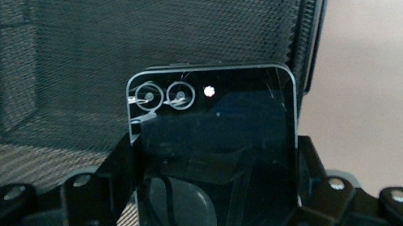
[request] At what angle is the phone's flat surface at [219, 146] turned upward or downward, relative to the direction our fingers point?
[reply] down by 2°
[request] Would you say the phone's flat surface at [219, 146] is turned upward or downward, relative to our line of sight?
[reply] down
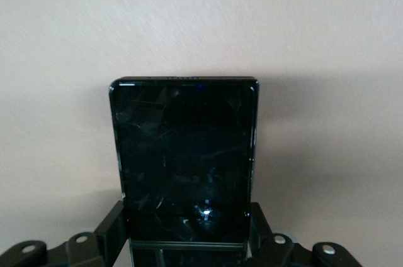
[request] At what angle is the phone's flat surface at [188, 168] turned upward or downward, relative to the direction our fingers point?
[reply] down by 13°
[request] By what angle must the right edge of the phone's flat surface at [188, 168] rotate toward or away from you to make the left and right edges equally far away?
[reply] turn it away from me by 6°
